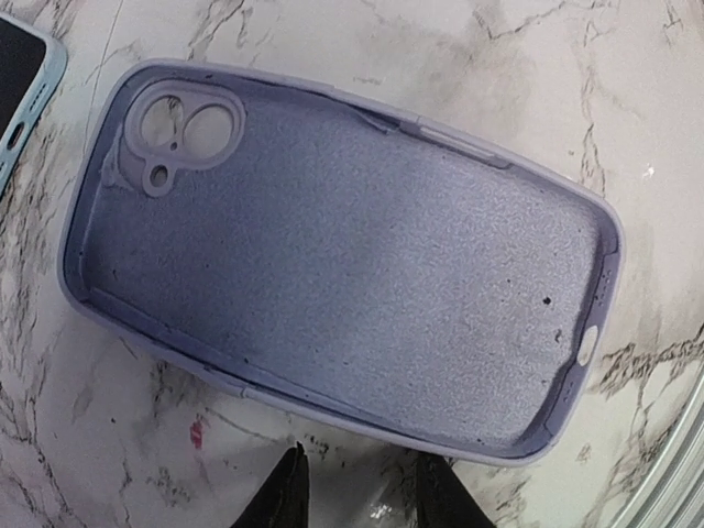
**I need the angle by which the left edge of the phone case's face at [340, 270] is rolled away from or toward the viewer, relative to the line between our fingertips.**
away from the viewer by 1 degree

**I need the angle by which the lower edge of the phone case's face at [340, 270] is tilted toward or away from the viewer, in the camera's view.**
away from the viewer by 1 degree

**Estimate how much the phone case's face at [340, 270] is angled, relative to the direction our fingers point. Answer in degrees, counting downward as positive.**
-24

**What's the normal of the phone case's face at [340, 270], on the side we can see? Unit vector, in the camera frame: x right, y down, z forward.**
(-0.05, 0.00, -1.00)

